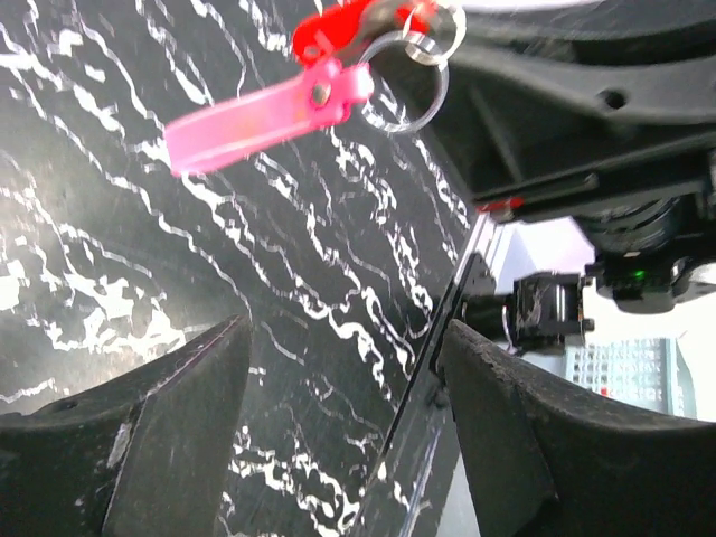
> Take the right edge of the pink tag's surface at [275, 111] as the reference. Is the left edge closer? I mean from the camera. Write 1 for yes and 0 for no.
0
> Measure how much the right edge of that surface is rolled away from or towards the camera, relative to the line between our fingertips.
15 deg towards
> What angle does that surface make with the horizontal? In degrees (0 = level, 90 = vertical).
65 deg
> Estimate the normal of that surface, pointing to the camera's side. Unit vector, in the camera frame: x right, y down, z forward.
[-0.26, 0.12, -0.96]
